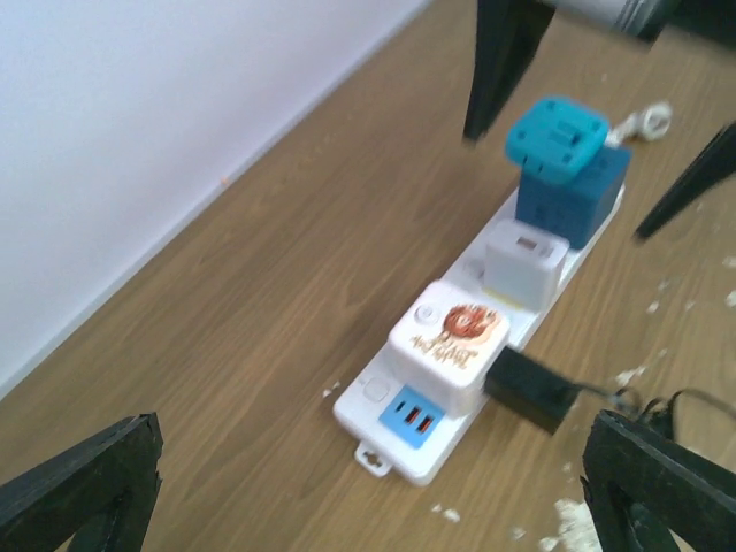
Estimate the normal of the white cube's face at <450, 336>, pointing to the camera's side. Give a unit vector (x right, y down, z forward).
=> [-0.16, -0.57, -0.81]
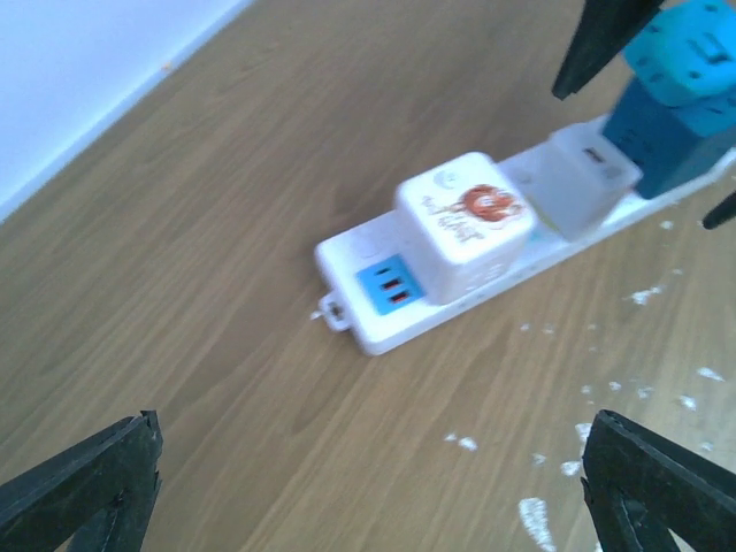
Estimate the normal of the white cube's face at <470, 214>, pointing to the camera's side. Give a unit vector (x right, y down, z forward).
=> [-0.01, -0.45, -0.89]
